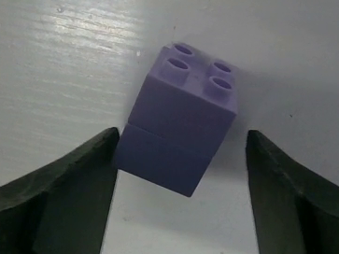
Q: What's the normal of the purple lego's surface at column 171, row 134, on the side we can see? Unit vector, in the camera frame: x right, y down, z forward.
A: (-0.12, 0.42, -0.90)
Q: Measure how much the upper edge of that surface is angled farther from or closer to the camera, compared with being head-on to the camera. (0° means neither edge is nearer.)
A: Closer by 26 deg.
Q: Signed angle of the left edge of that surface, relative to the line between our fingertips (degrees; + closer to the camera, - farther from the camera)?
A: -3
